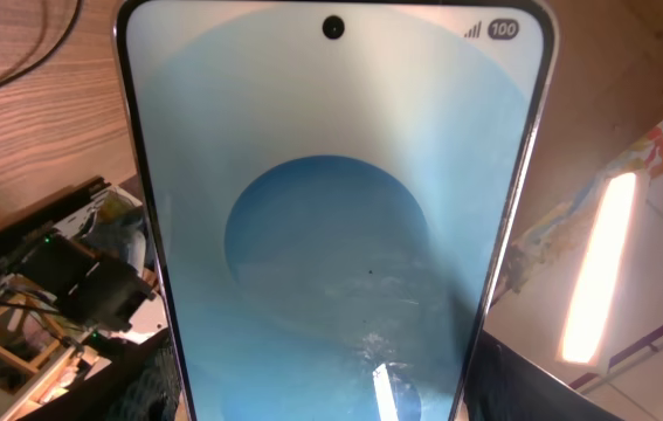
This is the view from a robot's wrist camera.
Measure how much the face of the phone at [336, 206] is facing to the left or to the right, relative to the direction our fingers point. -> 1° right
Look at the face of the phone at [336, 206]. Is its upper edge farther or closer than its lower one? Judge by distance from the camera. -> Closer
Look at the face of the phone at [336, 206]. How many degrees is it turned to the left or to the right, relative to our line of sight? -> 2° right
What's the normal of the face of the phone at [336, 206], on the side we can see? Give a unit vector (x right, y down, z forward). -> (0.02, 0.41, -0.91)
